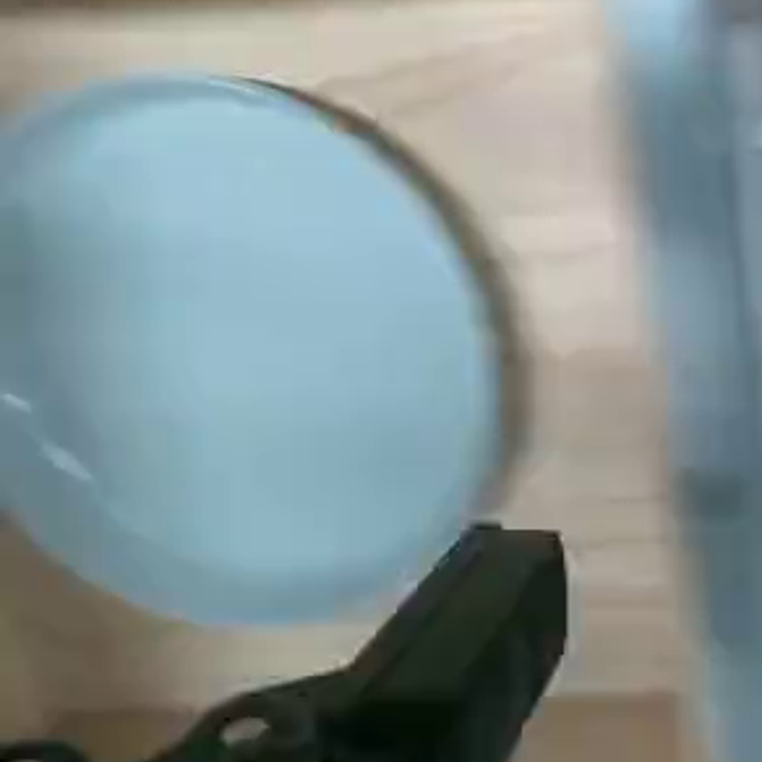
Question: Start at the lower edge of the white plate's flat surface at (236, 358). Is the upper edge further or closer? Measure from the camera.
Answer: Closer.

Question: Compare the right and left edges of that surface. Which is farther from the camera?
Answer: The left edge.

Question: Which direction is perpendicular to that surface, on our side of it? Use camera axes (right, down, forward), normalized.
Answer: (-0.41, 0.37, -0.83)

